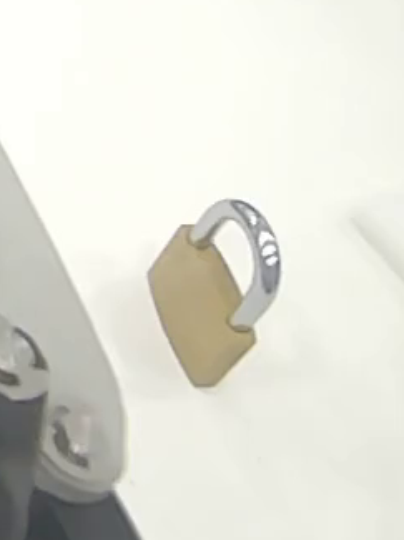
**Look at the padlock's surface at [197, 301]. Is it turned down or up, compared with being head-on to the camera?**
Down

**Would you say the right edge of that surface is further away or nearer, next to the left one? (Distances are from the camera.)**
Nearer

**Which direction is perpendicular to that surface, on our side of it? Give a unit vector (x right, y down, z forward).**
x=-0.81, y=0.11, z=-0.57

